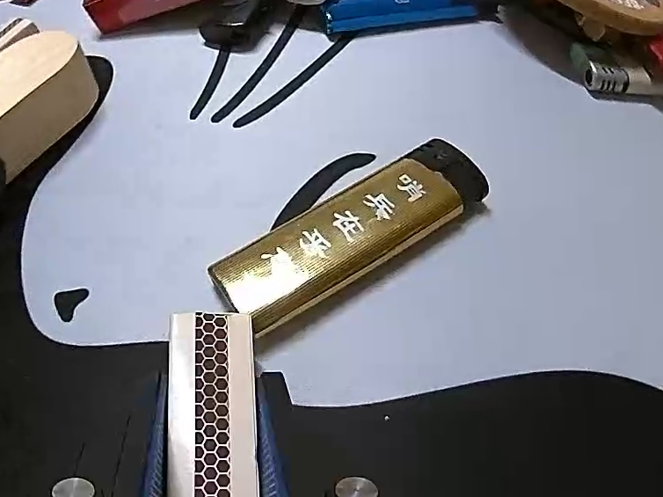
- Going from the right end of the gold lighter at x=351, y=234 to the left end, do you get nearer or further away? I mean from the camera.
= Nearer
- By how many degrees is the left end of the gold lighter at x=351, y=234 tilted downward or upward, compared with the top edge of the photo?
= 31° downward
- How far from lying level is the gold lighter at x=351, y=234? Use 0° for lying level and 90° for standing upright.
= 2°
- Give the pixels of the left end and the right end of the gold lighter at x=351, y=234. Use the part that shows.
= x=227, y=307 and x=474, y=158
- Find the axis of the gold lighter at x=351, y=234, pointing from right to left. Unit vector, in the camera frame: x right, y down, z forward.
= x=-0.82, y=0.49, z=-0.30
